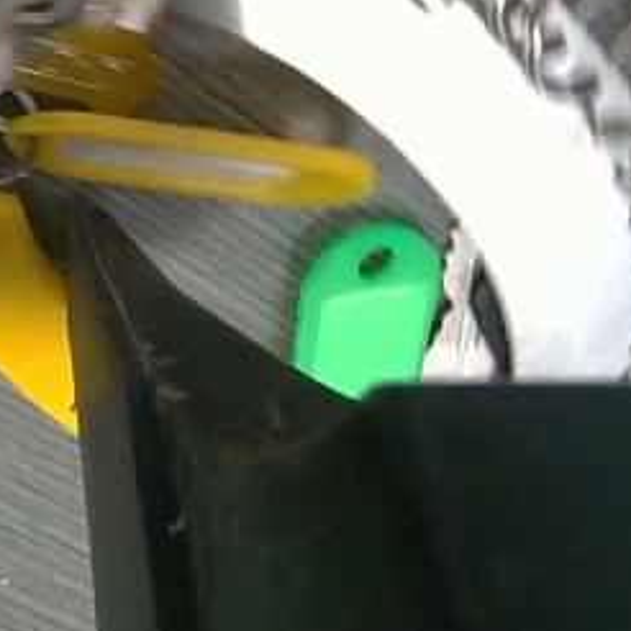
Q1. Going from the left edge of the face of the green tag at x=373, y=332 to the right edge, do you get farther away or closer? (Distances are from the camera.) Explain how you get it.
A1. Normal (right, down, forward): (0.14, 0.62, -0.77)
Result: Farther away.

